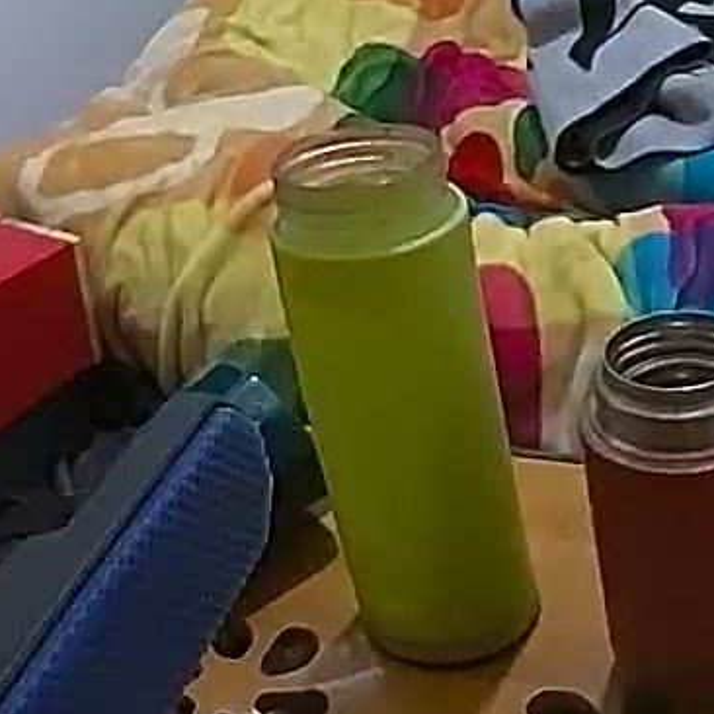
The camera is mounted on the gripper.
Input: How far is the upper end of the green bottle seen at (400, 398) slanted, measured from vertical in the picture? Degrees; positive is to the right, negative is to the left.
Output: -11
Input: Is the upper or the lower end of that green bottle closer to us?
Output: Upper.
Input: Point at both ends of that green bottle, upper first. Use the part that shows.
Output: (357, 128) and (457, 664)
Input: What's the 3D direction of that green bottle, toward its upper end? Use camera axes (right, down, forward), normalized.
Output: x=-0.15, y=-0.87, z=-0.46
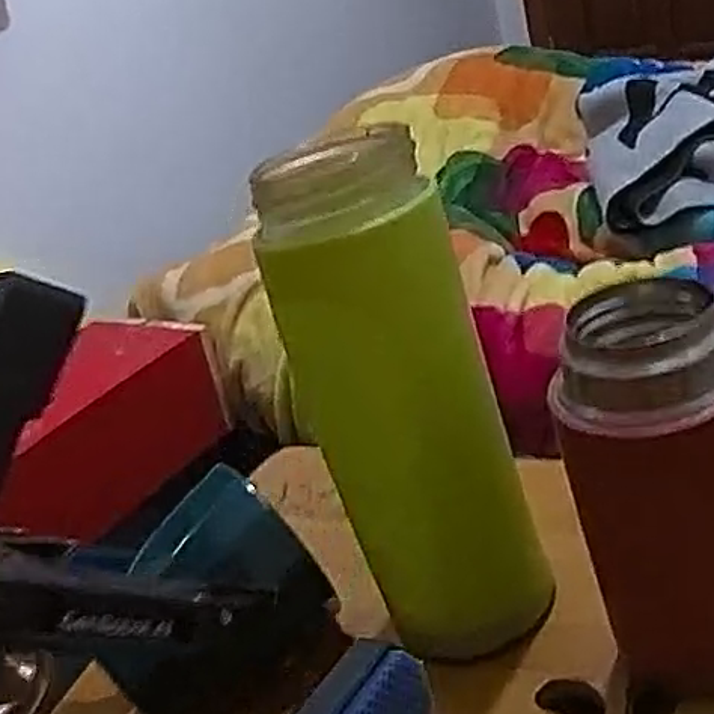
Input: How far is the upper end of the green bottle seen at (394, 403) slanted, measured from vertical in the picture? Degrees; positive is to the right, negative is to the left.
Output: -16
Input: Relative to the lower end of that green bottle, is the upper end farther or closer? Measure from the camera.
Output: Closer.
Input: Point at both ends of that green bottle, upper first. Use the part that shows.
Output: (330, 139) and (482, 661)
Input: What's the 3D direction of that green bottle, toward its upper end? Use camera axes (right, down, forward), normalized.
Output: x=-0.27, y=-0.89, z=-0.36
